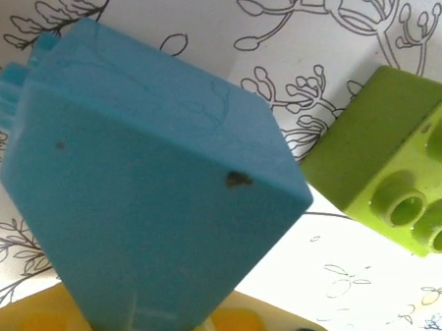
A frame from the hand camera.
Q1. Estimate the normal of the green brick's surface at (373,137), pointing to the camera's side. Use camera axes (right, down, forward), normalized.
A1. x=-0.72, y=-0.38, z=-0.58

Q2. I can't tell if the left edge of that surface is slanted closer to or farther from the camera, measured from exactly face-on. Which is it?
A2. farther

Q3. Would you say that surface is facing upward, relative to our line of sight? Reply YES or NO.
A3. YES

